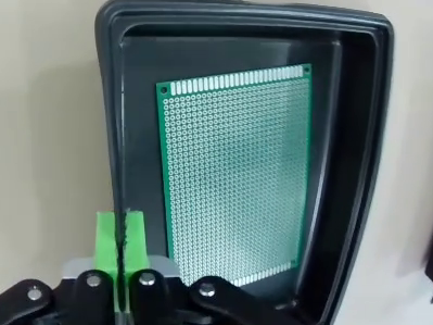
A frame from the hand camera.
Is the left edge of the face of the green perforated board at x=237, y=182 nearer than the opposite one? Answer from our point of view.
Yes
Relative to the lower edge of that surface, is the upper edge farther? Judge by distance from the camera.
No
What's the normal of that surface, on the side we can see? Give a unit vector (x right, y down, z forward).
x=0.37, y=0.36, z=-0.86
